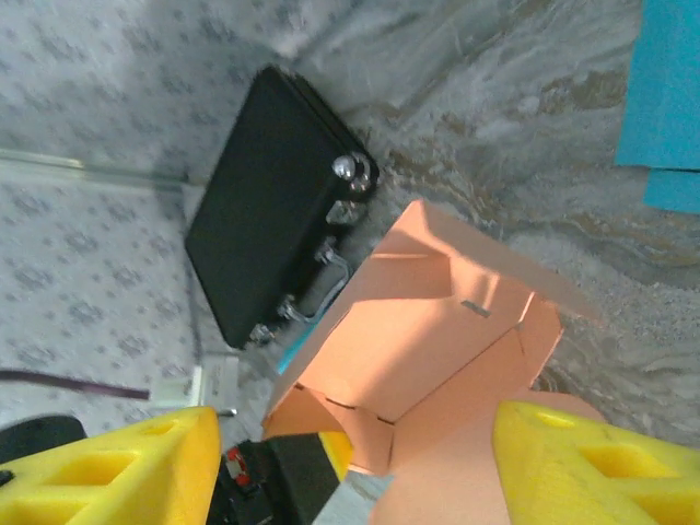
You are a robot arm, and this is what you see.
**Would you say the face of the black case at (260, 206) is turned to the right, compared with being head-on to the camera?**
no

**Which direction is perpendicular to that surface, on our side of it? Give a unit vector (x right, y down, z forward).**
(-0.70, 0.00, -0.71)

